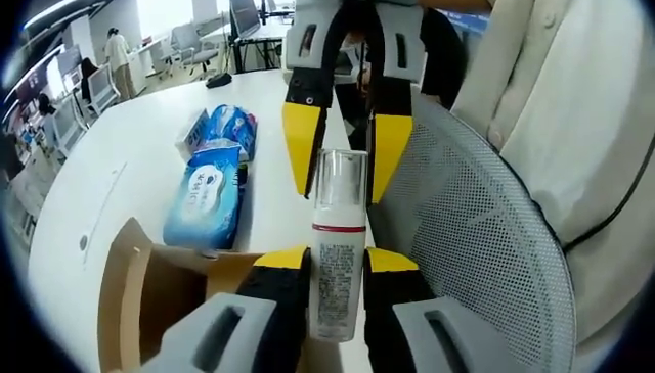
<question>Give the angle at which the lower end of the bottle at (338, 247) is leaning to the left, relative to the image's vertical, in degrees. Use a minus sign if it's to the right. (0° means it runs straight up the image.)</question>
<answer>2</answer>
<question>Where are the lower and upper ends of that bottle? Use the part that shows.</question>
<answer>(334, 341) and (342, 150)</answer>
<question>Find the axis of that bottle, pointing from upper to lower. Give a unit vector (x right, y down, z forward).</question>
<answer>(-0.05, 1.00, -0.08)</answer>
